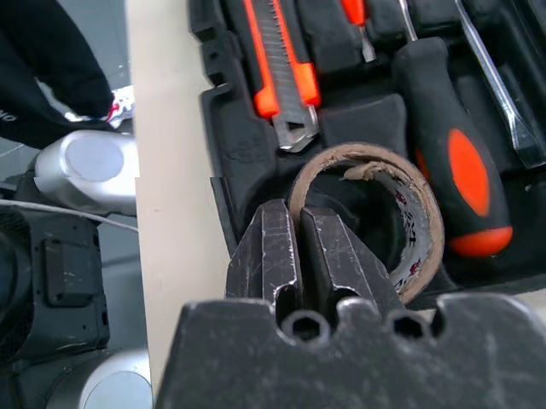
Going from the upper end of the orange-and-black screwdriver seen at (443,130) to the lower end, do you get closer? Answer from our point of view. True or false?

True

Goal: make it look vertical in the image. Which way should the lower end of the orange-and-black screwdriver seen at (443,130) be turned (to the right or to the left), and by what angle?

Turn it left by 21°

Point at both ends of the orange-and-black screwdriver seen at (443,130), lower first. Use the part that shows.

(491,255) and (394,3)

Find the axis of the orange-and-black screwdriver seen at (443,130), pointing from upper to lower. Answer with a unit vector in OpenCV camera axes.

[0.17, 0.94, -0.31]

